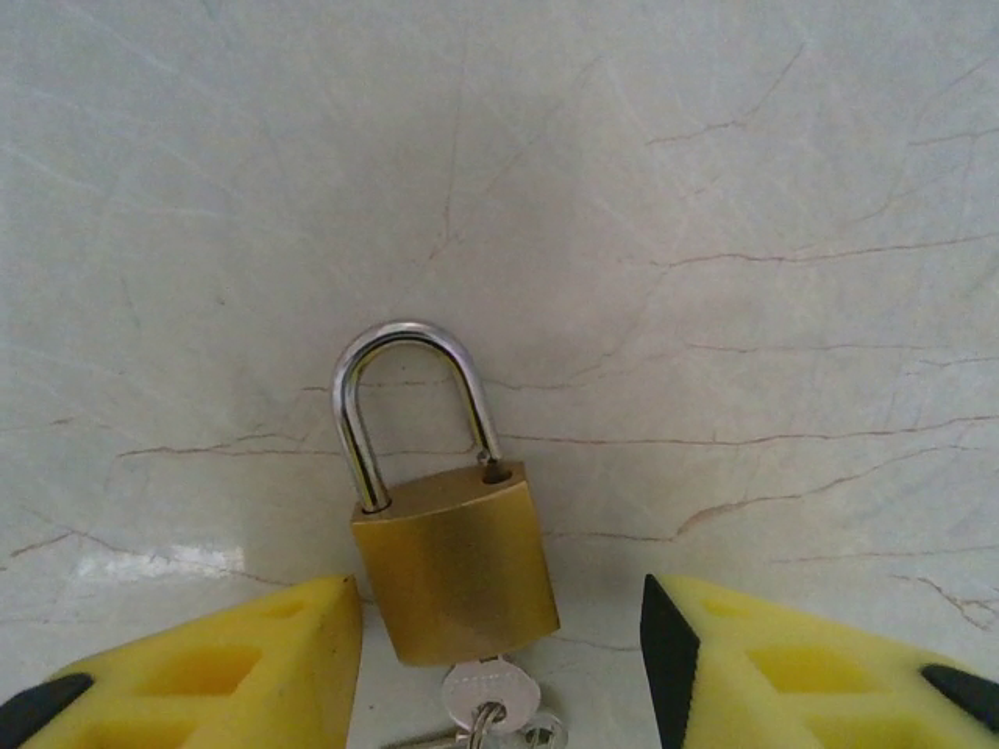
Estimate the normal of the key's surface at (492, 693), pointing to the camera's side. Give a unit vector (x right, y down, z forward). x=0.04, y=0.32, z=-0.95
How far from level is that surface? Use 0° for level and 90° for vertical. 3°
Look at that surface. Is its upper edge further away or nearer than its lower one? Nearer
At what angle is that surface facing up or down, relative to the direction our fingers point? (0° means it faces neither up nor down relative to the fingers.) Up by 8°
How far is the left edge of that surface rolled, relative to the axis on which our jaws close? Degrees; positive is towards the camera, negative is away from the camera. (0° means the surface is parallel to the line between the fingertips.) 2
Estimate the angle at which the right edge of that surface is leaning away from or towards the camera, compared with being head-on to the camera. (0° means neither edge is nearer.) Away by 2°
